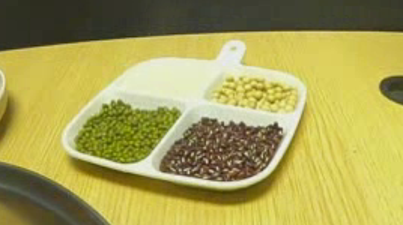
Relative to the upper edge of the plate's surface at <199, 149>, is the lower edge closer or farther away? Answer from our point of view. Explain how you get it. Normal (right, down, forward): [-0.07, -0.82, -0.56]
Result: closer
